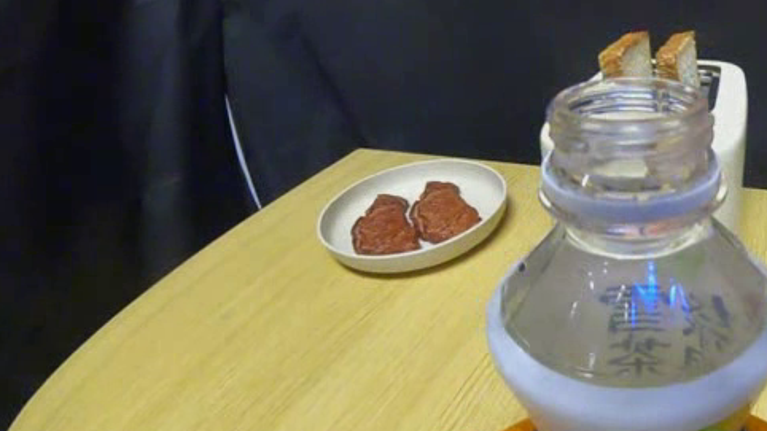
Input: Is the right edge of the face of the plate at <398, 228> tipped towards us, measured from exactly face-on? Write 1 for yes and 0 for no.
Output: 1
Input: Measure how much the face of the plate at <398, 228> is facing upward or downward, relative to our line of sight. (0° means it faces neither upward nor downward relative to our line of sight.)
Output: up by 56°
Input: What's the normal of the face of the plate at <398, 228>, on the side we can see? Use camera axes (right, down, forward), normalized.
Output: (-0.31, -0.81, -0.50)
